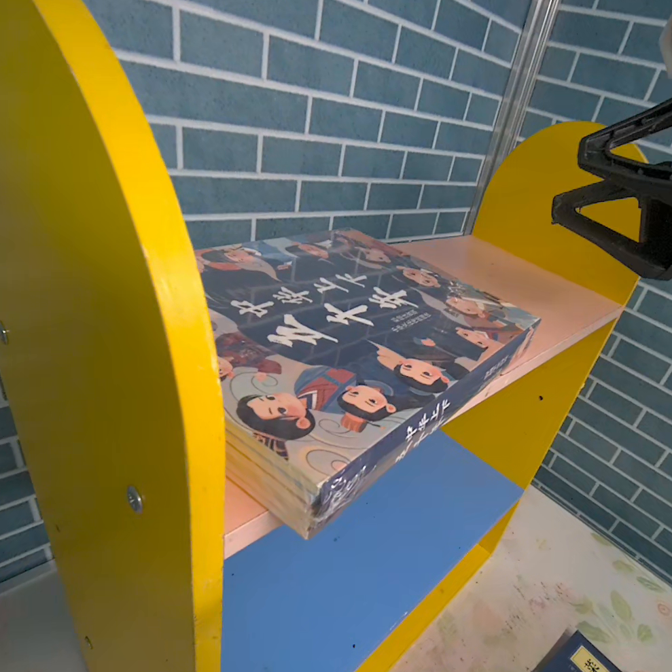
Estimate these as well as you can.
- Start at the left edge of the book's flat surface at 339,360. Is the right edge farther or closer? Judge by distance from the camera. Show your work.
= Normal (right, down, forward): x=0.14, y=-0.88, z=-0.45
Result: Farther
